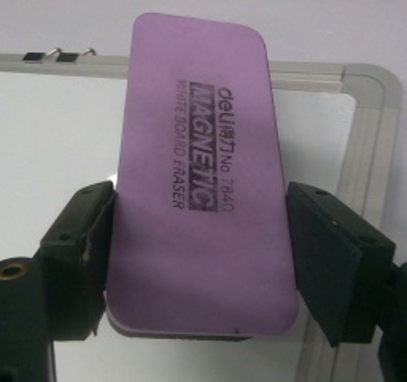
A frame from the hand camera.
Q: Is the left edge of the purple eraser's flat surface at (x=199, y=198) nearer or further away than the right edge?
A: Nearer
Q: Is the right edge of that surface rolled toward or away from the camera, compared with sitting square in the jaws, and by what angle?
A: 3° away from the camera
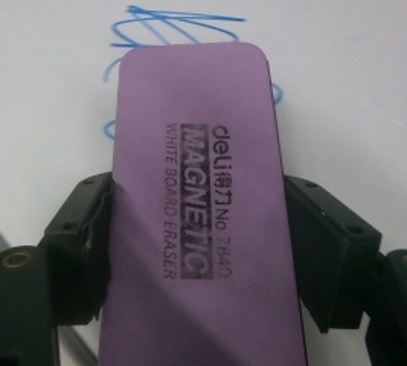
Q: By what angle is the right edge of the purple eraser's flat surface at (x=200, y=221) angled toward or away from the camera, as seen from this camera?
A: 1° away from the camera
